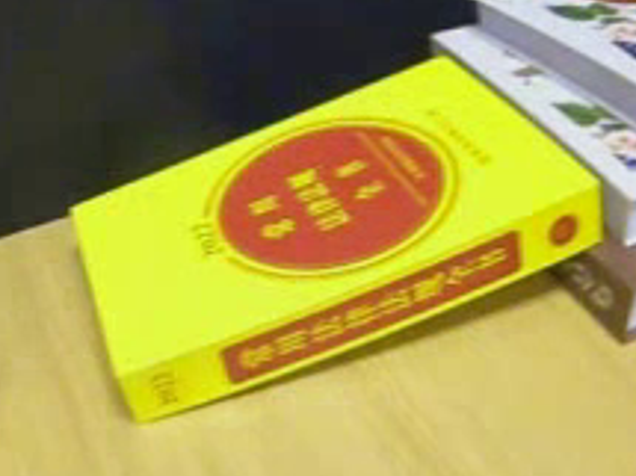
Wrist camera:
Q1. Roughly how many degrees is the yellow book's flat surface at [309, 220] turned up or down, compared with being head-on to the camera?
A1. 51 deg up

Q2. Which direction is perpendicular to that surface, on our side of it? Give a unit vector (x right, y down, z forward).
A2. x=-0.21, y=-0.75, z=-0.63

